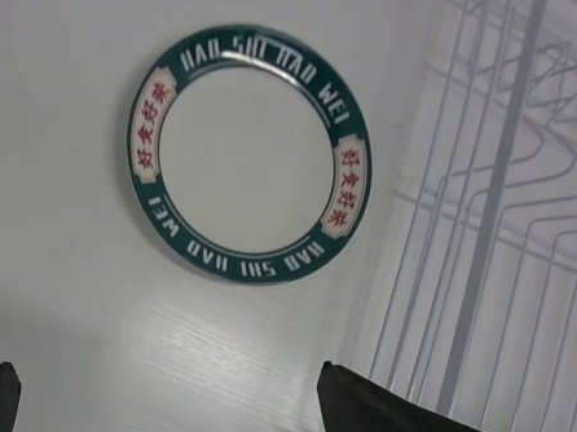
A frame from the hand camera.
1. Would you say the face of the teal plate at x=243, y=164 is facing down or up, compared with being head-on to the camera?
up
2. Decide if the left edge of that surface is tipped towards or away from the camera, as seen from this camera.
towards
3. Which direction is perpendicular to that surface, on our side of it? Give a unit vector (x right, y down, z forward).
(0.44, -0.19, -0.87)
